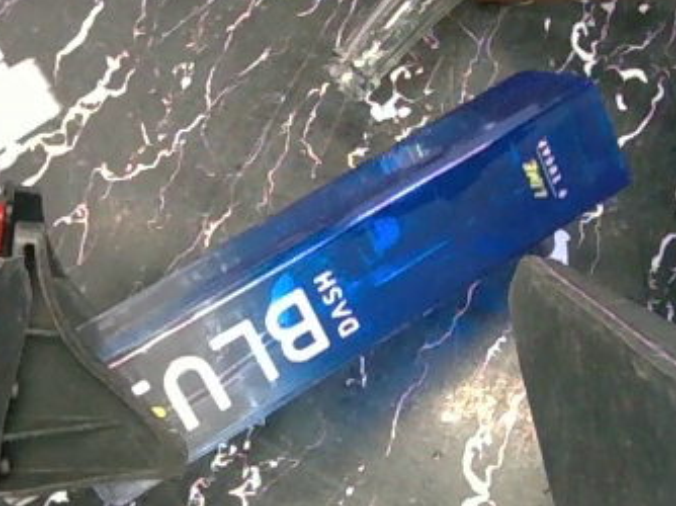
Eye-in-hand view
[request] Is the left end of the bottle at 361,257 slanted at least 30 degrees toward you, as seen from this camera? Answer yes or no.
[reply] No.
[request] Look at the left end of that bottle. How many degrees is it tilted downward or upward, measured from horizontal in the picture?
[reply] Down by 31 degrees.
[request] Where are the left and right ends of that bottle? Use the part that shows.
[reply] 117,403 and 608,108
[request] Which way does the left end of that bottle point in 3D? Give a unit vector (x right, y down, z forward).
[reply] (-0.84, 0.50, -0.20)
